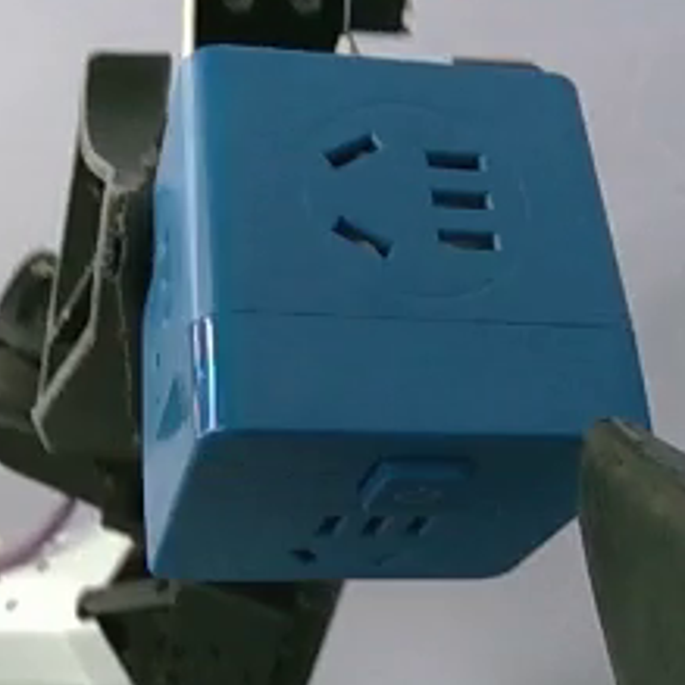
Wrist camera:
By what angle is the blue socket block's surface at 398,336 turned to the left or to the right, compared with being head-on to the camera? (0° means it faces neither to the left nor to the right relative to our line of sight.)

to the right by 17°

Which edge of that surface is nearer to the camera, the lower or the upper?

the lower edge

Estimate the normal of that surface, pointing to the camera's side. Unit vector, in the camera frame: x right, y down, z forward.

(0.23, -0.39, -0.89)

